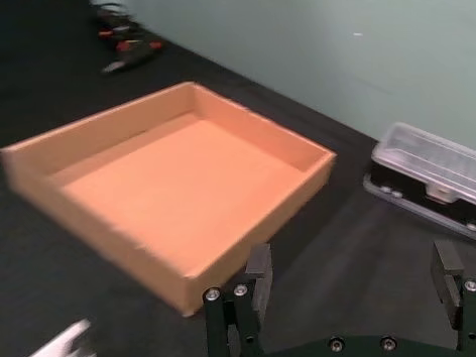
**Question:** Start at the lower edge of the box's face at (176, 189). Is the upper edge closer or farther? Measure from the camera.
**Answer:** farther

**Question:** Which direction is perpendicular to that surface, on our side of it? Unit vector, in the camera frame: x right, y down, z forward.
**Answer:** [0.10, -0.76, -0.64]

